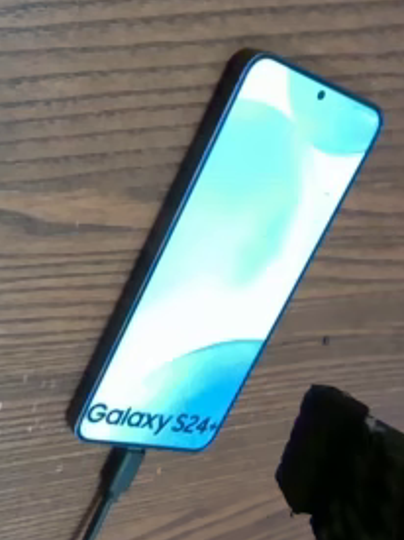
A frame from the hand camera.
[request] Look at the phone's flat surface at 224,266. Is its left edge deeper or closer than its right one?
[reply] closer
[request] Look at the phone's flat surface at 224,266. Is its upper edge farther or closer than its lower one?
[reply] closer
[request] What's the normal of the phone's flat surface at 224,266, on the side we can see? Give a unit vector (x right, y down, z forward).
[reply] [0.60, 0.42, -0.68]
